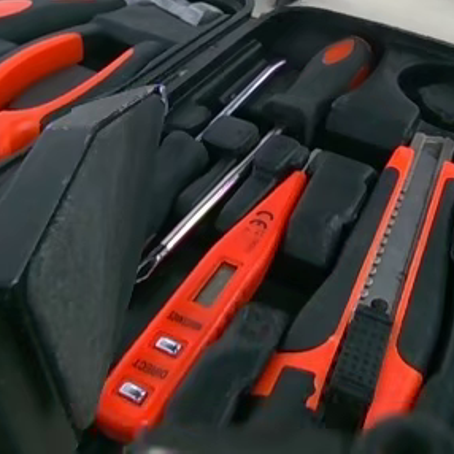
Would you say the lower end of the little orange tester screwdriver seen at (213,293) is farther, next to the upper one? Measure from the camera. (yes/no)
No
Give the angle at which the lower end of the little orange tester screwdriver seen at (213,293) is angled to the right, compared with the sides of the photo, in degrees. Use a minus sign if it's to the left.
-37
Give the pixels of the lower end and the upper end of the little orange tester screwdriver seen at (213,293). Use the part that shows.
(106,434) and (304,172)
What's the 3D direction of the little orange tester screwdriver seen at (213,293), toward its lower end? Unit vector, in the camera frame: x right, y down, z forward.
(-0.49, 0.58, -0.65)
